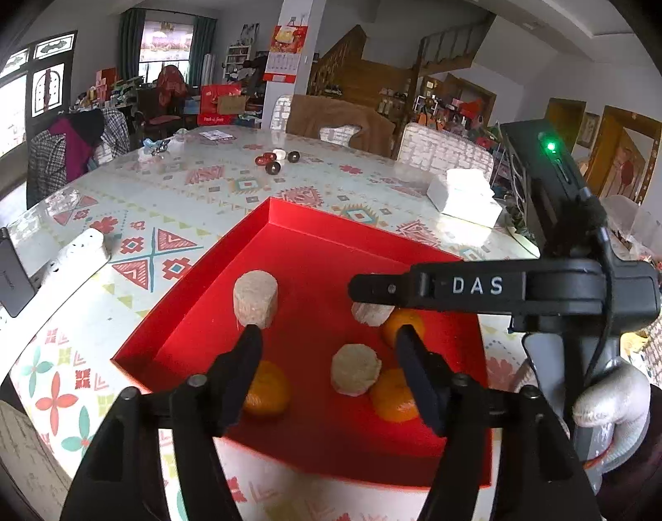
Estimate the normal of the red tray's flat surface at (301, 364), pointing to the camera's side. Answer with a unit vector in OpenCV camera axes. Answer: (0.19, -0.77, -0.61)
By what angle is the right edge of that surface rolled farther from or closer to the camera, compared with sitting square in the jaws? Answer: farther from the camera by 10 degrees
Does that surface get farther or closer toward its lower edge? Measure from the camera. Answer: closer
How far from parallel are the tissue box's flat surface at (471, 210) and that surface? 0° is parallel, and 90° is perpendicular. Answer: 88 degrees
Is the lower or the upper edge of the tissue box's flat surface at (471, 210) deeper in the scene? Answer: the lower edge
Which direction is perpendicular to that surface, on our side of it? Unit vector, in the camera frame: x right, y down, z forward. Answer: (0.02, 0.60, -0.80)
